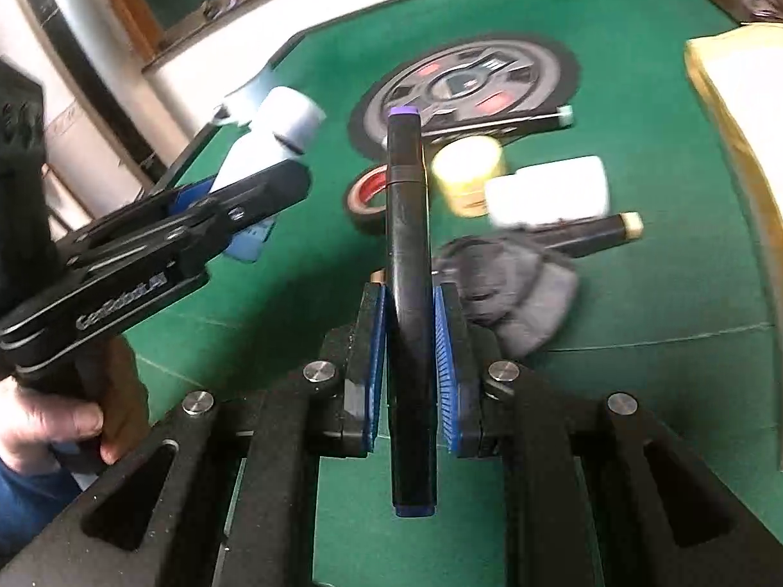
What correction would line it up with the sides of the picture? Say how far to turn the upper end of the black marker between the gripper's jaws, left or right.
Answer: turn it right by 1°
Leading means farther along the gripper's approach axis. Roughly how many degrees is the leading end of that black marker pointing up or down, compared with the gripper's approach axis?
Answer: up by 46°
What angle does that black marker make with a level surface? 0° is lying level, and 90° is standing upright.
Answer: 18°
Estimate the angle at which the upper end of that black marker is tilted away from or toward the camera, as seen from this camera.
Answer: away by 16°
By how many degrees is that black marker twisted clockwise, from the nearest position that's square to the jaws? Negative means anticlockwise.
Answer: -1
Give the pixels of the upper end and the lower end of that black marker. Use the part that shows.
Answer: column 405, row 107 and column 415, row 517
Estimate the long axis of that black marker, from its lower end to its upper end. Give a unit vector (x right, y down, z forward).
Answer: (-0.01, -0.97, 0.26)
